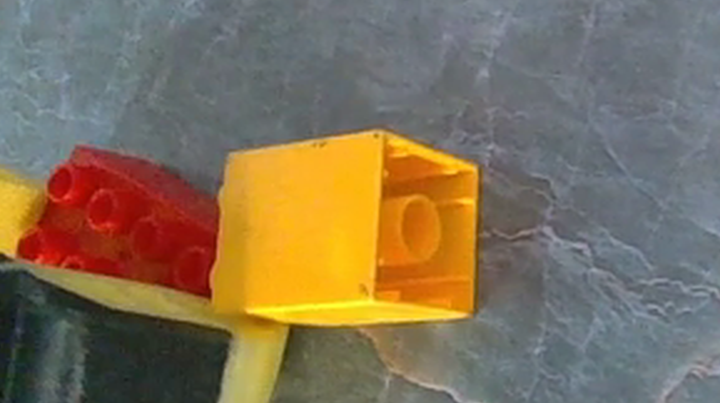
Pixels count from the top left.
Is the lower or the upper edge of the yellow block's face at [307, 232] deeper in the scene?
upper
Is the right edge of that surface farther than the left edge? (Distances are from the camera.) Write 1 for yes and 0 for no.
0
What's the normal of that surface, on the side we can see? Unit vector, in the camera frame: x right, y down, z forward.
[-0.65, -0.20, -0.73]
